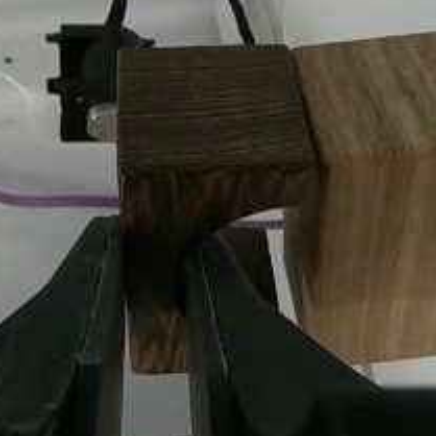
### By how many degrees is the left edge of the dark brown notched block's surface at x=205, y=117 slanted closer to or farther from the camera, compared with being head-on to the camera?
1° farther from the camera

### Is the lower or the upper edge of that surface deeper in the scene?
The upper edge

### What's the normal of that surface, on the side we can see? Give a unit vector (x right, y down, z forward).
[0.00, -0.64, -0.77]

